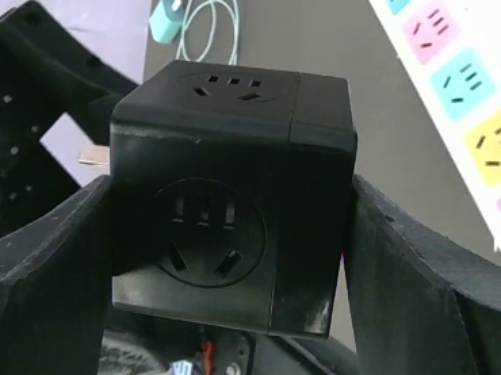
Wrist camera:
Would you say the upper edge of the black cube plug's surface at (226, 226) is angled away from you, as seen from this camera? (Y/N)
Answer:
N
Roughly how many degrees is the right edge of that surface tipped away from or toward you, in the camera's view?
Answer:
10° toward me.
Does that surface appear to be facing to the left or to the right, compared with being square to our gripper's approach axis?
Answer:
To the left.
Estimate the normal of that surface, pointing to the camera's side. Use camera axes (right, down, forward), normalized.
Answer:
(-0.12, 0.39, -0.91)
